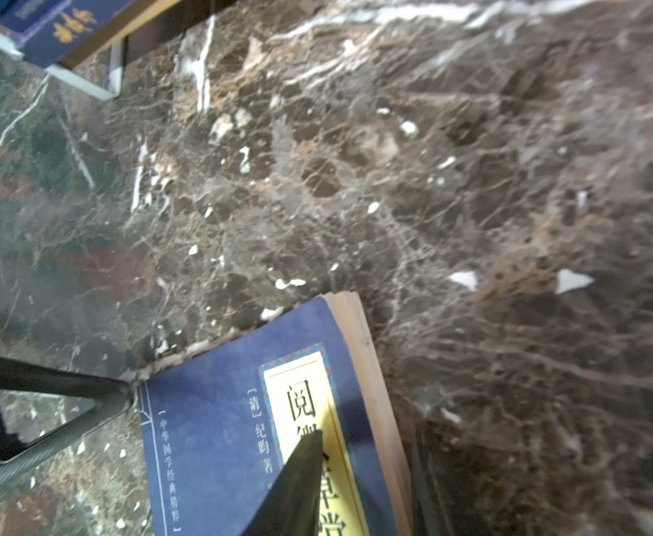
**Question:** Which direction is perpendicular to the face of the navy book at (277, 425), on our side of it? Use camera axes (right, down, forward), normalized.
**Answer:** [-0.60, -0.07, -0.80]

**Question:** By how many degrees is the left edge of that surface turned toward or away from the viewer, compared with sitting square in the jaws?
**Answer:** Away by 30°

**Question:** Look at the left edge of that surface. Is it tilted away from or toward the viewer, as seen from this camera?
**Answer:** Away

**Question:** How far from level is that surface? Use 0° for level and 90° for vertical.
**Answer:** 4°

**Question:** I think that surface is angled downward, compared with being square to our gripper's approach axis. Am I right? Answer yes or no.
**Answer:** No

